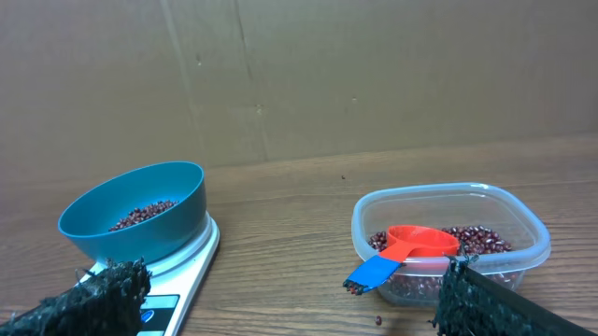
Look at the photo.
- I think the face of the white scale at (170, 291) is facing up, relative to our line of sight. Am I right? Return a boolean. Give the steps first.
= Normal (right, down, forward): (-0.10, -0.85, -0.51)
Result: true
